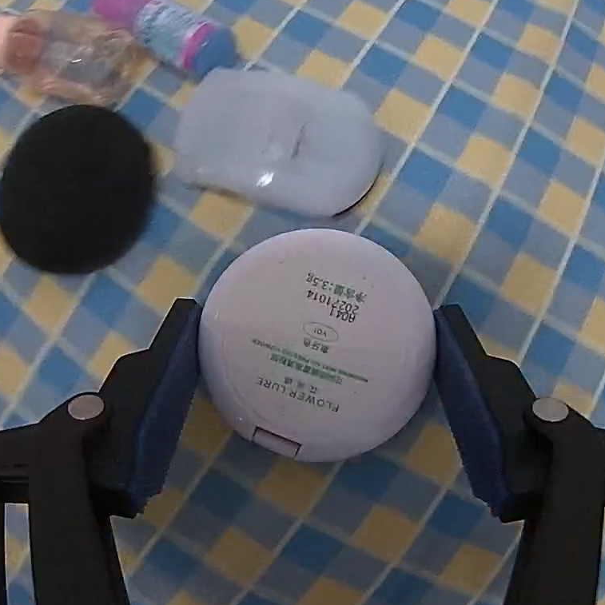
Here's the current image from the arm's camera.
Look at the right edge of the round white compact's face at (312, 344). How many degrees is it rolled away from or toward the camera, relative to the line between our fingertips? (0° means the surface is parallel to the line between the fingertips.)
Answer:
1° away
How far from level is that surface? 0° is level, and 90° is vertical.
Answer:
3°
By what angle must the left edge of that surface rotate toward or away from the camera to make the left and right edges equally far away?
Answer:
turn it 1° away from the camera
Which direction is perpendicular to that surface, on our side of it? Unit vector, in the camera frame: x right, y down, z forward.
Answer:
x=0.01, y=-0.16, z=-0.99
